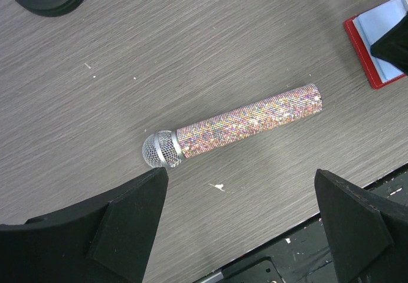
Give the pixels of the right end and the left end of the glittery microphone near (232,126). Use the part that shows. (320,94) and (144,158)
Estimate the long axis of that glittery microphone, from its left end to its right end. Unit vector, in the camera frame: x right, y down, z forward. (0.93, -0.34, -0.12)
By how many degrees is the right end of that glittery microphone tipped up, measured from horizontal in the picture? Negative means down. 20
